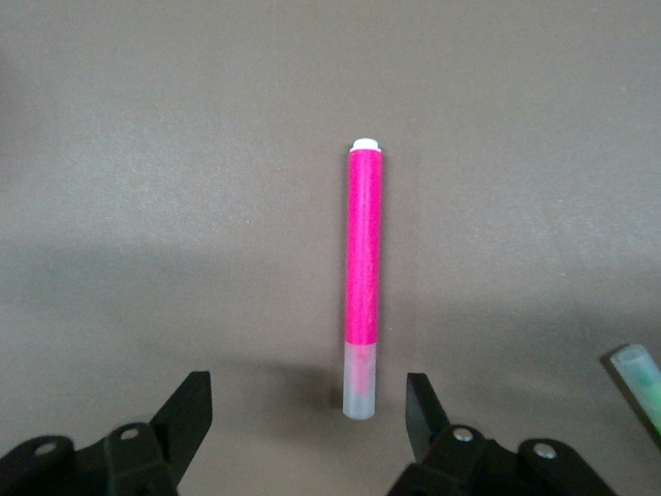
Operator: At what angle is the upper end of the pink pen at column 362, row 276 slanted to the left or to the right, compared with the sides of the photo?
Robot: right by 1 degree
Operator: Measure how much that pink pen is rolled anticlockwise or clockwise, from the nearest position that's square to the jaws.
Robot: clockwise by 2 degrees
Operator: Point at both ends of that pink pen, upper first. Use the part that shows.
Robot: column 364, row 137 and column 360, row 420
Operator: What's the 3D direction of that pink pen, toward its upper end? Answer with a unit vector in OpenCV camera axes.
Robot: (0.01, -1.00, 0.00)
